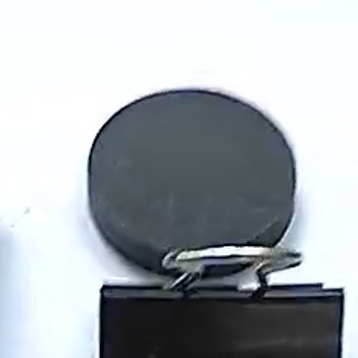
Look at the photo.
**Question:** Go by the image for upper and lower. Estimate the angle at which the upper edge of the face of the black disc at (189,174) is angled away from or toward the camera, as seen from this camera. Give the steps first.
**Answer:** Normal (right, down, forward): x=-0.01, y=-0.54, z=-0.84
Result: 33° away from the camera.

